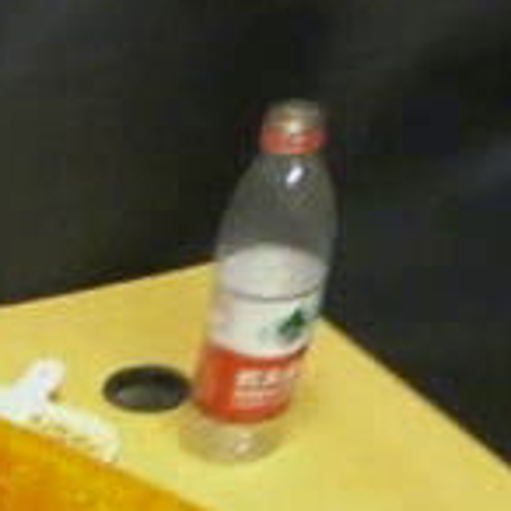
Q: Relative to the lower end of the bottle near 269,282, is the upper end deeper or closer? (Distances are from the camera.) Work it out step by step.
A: Ends: upper 296,102; lower 225,459
Axis, lower to upper (right, down, forward): x=0.12, y=-0.95, z=-0.30
Result: Closer
